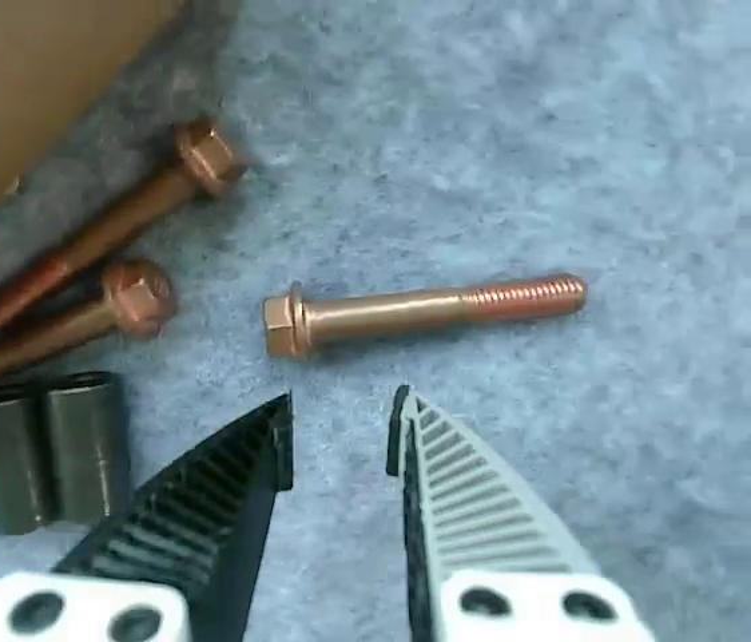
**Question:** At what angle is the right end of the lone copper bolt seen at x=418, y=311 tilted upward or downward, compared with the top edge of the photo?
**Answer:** up by 6°

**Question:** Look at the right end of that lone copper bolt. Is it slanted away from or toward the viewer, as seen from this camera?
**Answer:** away

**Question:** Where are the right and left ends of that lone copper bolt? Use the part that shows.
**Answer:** x=586, y=293 and x=264, y=328

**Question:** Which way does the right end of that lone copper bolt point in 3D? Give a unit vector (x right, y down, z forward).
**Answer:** (0.98, -0.11, 0.15)

